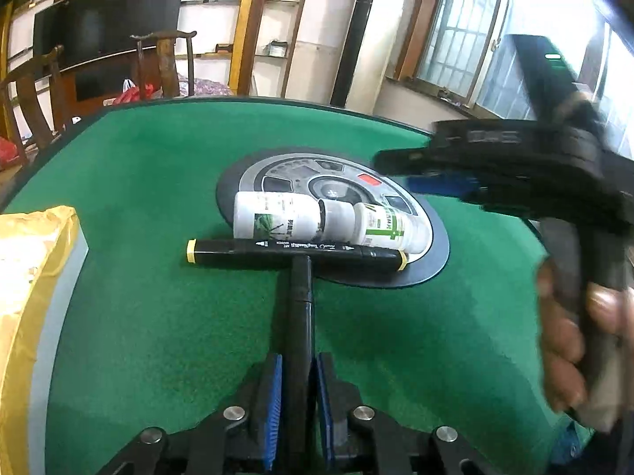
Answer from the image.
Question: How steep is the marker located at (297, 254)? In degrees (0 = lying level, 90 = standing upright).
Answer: 1°

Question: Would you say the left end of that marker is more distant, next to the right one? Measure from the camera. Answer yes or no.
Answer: no

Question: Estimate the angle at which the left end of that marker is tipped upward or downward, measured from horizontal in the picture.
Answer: up by 2°

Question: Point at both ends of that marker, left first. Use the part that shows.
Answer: (186, 252) and (407, 260)

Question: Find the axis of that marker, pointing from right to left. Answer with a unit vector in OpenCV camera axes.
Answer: x=-0.97, y=-0.05, z=-0.25

